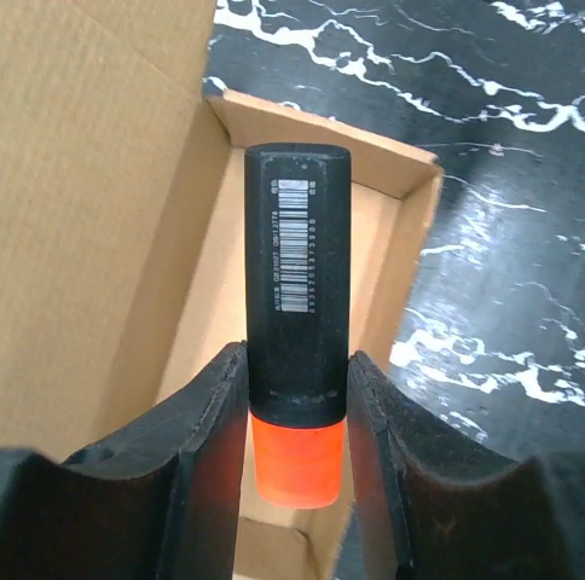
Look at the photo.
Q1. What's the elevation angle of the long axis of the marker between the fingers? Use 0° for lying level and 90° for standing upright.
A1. 18°.

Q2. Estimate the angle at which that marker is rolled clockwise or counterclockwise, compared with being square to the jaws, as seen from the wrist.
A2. 0°.

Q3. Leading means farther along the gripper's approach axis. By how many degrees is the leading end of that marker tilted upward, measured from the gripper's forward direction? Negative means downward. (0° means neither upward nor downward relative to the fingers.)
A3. 55

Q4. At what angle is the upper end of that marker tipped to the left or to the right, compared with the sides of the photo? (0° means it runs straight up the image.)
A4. 0°.

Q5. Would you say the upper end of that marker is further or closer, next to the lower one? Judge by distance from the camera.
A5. Closer.

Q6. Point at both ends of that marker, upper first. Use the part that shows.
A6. (299, 144) and (301, 508)

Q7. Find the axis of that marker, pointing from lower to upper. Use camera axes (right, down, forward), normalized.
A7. [-0.01, -0.97, -0.26]

